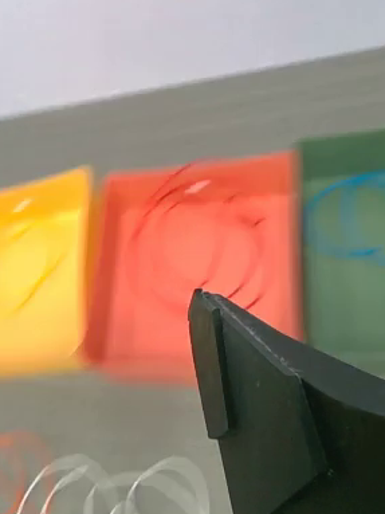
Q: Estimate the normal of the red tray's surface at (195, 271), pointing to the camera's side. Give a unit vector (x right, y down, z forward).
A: [-0.22, -0.41, -0.88]
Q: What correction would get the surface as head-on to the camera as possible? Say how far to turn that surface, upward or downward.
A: Turn it down by 23°.
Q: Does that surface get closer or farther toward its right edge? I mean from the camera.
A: Closer.
